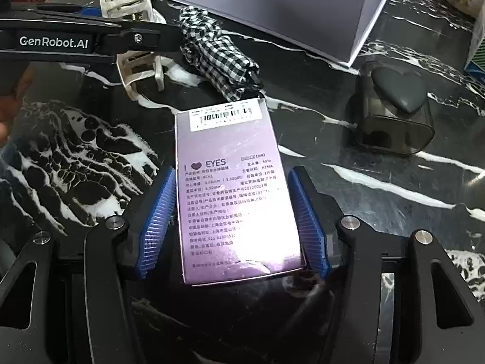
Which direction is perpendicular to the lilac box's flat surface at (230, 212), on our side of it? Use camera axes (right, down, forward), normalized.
x=-0.01, y=-0.47, z=-0.88
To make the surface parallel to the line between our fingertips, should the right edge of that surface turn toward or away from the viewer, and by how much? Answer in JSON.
{"turn": "away", "degrees": 3}
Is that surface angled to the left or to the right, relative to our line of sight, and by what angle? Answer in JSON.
{"direction": "left", "degrees": 3}
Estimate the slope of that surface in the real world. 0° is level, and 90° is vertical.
8°
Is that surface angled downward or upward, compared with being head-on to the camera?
up
